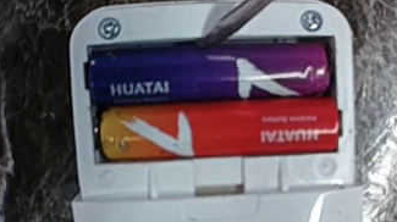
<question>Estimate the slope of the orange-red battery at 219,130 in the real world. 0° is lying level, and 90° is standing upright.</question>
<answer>3°</answer>
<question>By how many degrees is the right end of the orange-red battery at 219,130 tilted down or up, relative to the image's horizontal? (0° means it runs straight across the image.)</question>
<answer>3° up</answer>
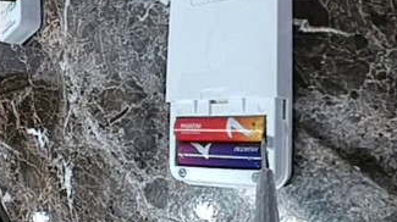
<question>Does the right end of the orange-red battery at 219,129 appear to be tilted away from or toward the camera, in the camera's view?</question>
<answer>toward</answer>
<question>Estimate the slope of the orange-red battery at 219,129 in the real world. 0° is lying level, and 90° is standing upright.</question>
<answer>2°</answer>
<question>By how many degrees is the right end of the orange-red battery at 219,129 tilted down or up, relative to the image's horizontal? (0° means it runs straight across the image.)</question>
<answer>0°</answer>
